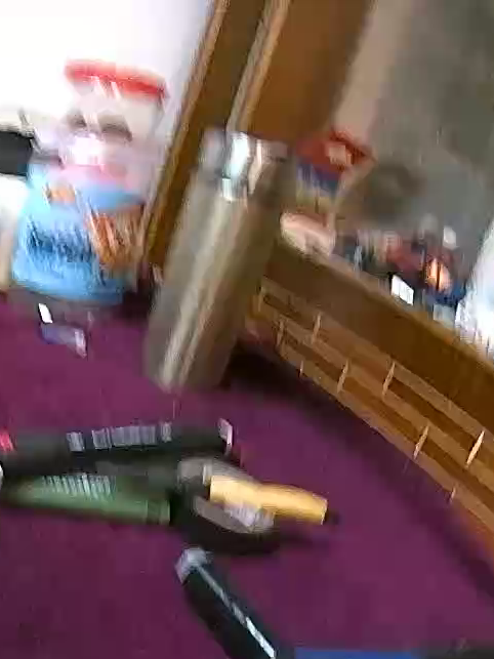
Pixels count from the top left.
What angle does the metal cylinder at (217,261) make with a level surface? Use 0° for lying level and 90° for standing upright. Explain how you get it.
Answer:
Ends: lower (175,391); upper (257,134)
Axis, upper to lower (right, down, forward): [-0.35, 0.91, 0.22]
Up: [0.37, -0.90, -0.21]
Result: 88 degrees
